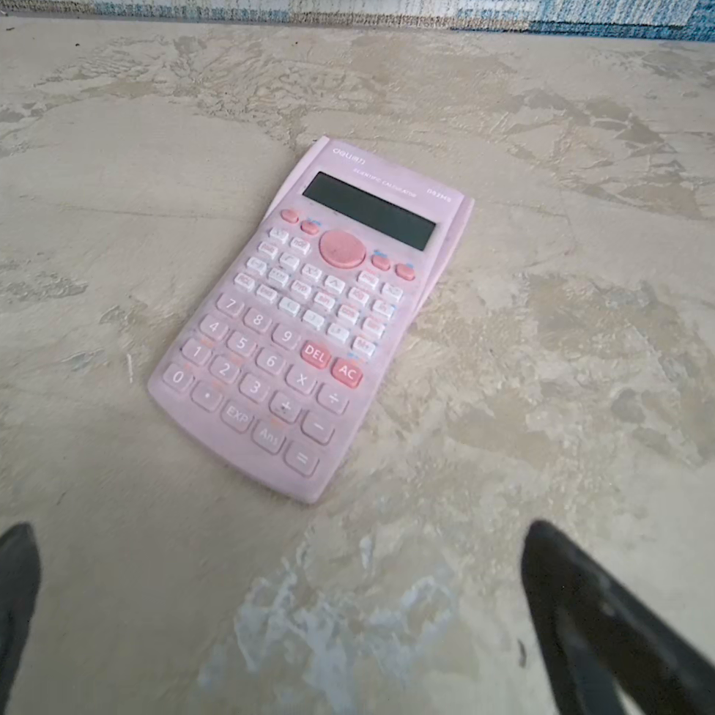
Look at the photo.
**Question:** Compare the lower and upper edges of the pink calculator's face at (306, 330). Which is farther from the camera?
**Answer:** upper

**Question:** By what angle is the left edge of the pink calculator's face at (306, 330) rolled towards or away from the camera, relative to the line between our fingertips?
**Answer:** 0 degrees

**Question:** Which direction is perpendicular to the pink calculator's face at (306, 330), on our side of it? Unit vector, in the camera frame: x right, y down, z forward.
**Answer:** (0.11, -0.46, -0.88)

